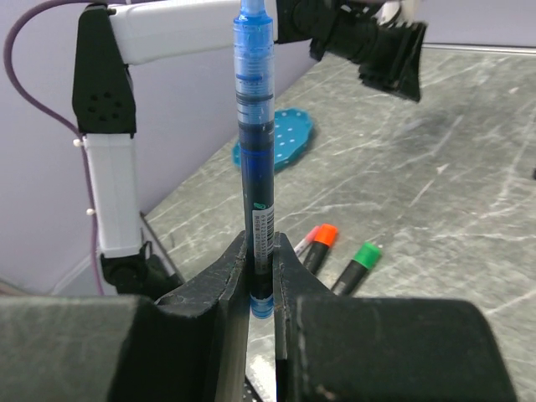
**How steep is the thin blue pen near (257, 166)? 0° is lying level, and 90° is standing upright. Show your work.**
Ends: upper (253, 0); lower (262, 317)
Axis, lower to upper (right, down, forward): x=-0.01, y=-0.81, z=-0.58
Up: x=-0.44, y=-0.62, z=-0.65
Result: 62 degrees

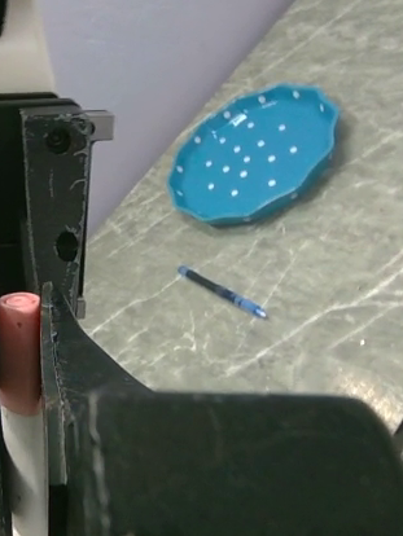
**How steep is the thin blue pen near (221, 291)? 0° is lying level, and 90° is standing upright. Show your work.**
Ends: right (267, 316); left (178, 268)
Axis, left to right (right, down, forward): x=0.63, y=0.33, z=-0.70
Up: x=-0.47, y=-0.53, z=-0.71
Result: 2 degrees

